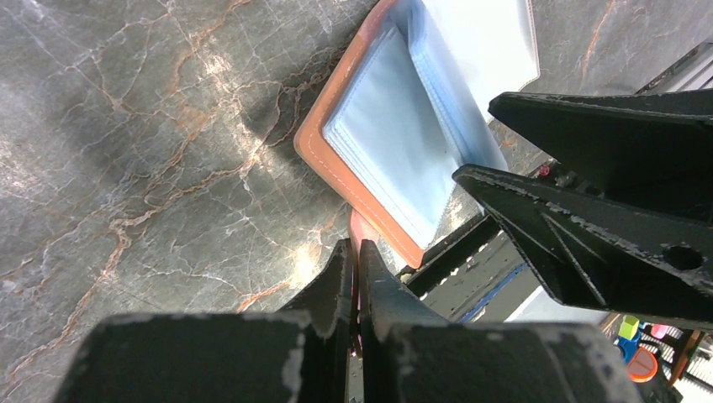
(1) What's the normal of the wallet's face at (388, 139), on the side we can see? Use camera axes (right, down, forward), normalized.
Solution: (0.62, 0.11, -0.77)
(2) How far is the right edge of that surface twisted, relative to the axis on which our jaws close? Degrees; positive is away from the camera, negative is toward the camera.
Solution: 39
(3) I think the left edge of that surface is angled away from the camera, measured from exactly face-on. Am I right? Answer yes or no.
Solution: no
